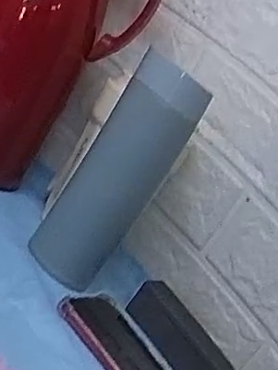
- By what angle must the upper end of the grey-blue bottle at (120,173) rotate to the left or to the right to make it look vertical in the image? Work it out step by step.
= Ends: upper (178,66); lower (54,277)
Result: Turn it left by 30 deg
